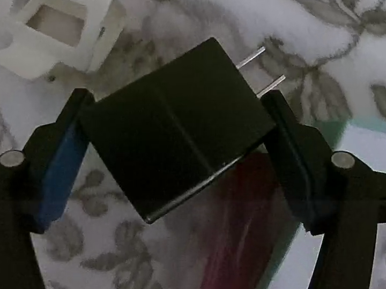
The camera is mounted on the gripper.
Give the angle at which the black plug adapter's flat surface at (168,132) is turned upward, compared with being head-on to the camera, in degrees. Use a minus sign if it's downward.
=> 4
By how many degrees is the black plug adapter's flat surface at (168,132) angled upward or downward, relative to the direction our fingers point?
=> 40 deg up.
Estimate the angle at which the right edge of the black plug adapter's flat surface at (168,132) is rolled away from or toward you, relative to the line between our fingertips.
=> 3 deg toward.
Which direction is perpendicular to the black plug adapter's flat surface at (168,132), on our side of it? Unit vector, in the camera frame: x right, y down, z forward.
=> [0.01, -0.03, -1.00]
